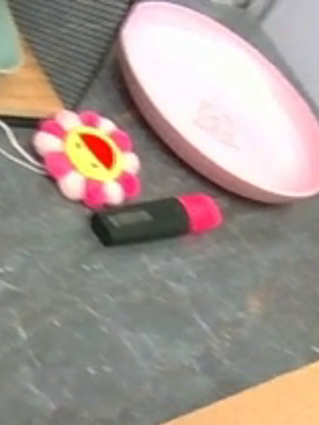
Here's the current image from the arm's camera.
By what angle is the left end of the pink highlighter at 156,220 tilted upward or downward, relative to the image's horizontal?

9 degrees downward

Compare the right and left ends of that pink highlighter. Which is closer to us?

the left end

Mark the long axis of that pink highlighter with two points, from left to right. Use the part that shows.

92,230 and 221,210

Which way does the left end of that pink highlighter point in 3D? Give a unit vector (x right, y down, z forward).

x=-0.69, y=0.10, z=-0.71

